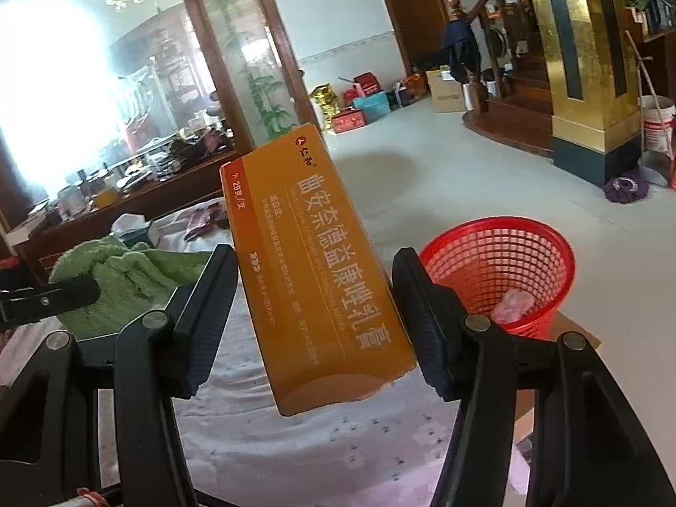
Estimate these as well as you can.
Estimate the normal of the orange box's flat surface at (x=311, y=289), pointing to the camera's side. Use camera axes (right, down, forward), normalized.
(-0.19, -0.47, -0.86)
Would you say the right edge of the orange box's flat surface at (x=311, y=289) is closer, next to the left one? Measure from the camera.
Yes
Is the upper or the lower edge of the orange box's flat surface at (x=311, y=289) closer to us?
The lower edge
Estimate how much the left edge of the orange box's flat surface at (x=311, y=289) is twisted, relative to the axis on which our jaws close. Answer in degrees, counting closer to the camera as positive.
-15
